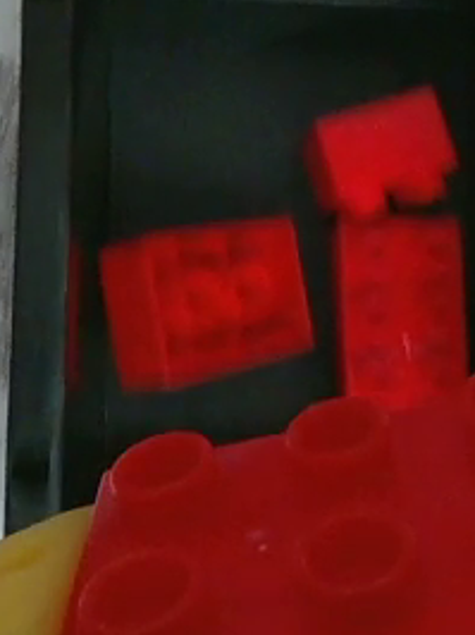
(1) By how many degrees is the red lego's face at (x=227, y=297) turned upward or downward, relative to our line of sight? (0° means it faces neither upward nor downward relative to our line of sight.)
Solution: 3° up
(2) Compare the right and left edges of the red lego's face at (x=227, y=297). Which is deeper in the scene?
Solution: right
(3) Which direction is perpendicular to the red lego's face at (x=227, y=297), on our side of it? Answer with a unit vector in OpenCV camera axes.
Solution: [0.52, -0.03, -0.85]
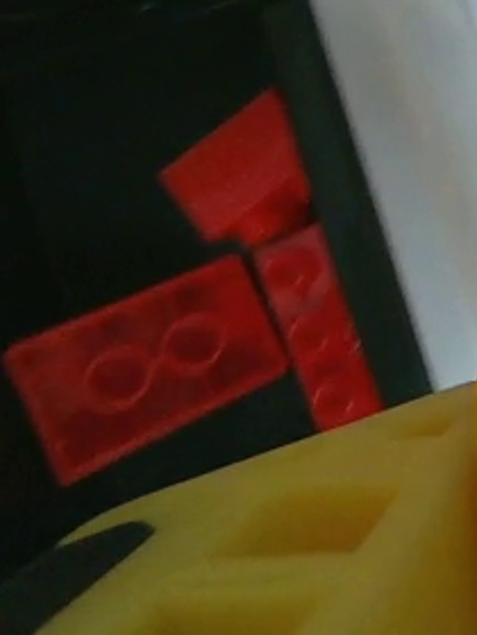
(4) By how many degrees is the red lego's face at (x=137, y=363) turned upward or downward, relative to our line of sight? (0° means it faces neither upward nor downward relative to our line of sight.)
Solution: 2° down
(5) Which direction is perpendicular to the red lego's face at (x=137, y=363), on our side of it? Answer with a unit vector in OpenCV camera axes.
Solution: [0.08, -0.01, -1.00]
